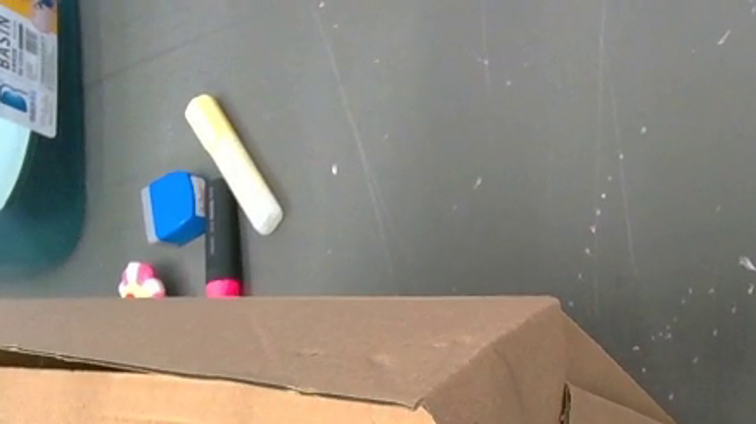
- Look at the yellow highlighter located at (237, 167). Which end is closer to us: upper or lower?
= Lower.
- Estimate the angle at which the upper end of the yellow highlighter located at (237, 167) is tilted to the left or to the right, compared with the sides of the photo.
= 31 degrees left.
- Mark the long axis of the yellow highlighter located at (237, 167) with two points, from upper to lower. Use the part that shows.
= (195, 98) and (275, 230)
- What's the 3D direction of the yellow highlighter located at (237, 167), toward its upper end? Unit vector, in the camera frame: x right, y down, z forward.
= (-0.45, -0.69, 0.56)
